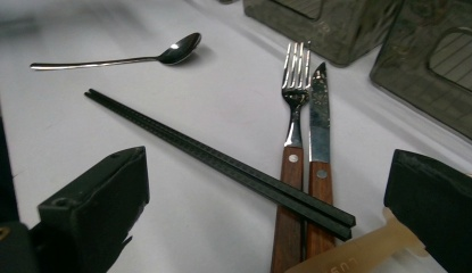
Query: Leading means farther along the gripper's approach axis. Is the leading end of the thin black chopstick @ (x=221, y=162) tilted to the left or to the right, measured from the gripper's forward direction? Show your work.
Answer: Ends: left (x=87, y=91); right (x=353, y=231)
Axis, right to left (right, down, forward): x=-0.81, y=-0.37, z=0.45
Fingers: x=0.01, y=-0.31, z=0.95
Result: To the left
